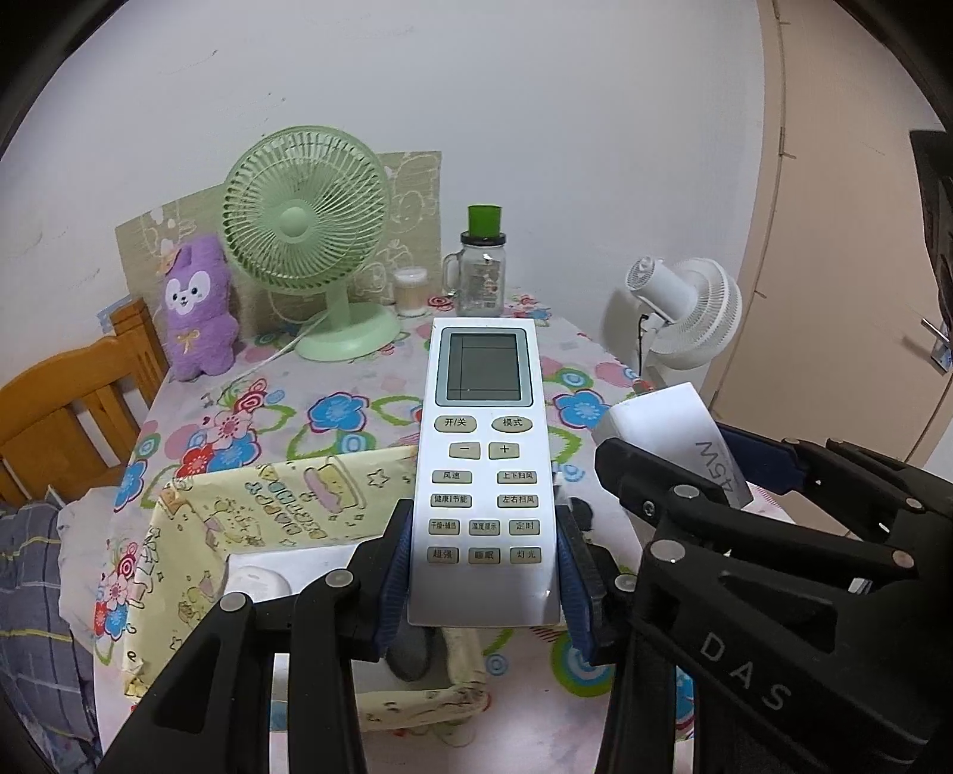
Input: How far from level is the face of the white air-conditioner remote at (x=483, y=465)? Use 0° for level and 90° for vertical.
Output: 18°
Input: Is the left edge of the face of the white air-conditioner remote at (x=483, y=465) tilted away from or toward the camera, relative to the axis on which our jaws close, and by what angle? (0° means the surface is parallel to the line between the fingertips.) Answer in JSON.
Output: {"direction": "none", "degrees": 0}
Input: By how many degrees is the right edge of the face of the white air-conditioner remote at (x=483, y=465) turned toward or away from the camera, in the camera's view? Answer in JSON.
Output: {"direction": "away", "degrees": 2}
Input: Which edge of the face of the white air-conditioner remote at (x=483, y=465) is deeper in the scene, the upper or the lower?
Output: Upper
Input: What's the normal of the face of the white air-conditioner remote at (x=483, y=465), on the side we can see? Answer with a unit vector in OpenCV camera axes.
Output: (0.02, -0.60, -0.80)
